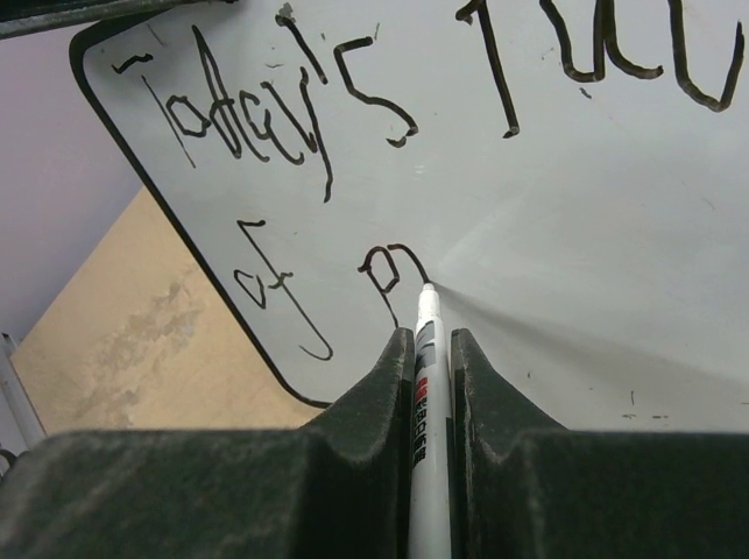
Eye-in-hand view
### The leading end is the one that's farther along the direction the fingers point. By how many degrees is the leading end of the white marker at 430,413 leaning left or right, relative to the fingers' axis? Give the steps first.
Ends: upper 430,284; lower 430,558
Axis, lower to upper (right, down, forward): x=0.10, y=-0.33, z=0.94
Fingers: x=0.09, y=-0.72, z=0.69
Result: 1 deg left

